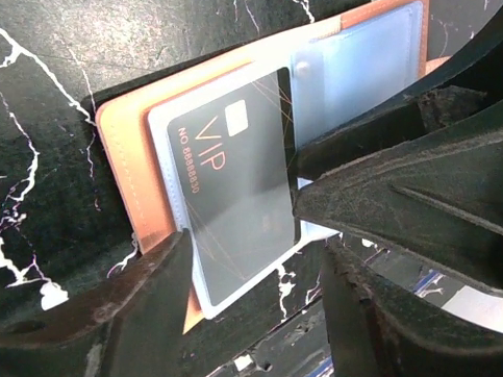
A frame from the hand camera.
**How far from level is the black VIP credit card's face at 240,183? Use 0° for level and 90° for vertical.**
2°.

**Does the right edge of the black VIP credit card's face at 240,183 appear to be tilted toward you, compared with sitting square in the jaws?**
No.

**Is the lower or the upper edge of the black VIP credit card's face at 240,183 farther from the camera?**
Lower.

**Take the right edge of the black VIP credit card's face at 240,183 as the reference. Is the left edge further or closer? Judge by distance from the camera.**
Closer.

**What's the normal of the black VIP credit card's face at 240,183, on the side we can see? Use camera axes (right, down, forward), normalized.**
[0.61, 0.38, -0.70]

